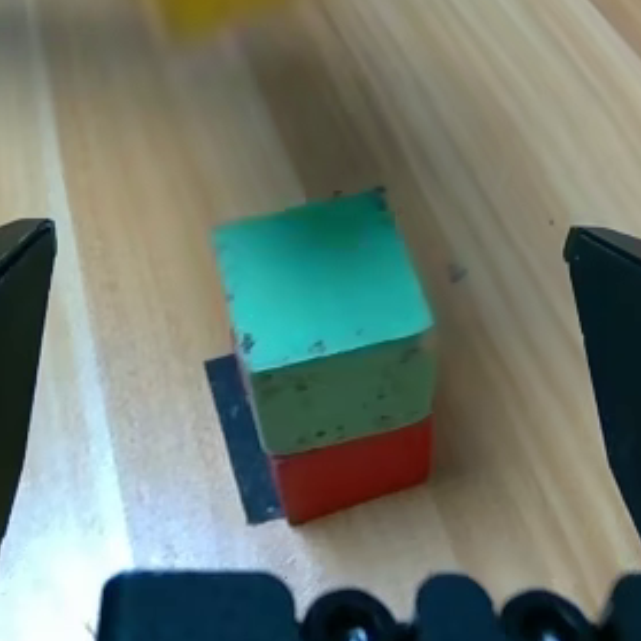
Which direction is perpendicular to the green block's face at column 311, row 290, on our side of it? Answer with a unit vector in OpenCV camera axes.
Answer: [-0.06, -0.58, -0.81]
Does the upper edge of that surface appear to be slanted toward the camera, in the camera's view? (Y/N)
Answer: N
